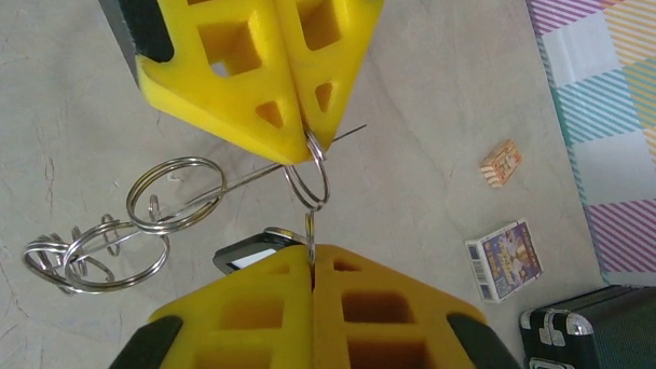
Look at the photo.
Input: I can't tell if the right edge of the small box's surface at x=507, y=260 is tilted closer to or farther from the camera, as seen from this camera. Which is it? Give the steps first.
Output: Normal (right, down, forward): x=0.56, y=-0.16, z=-0.81
Result: Farther
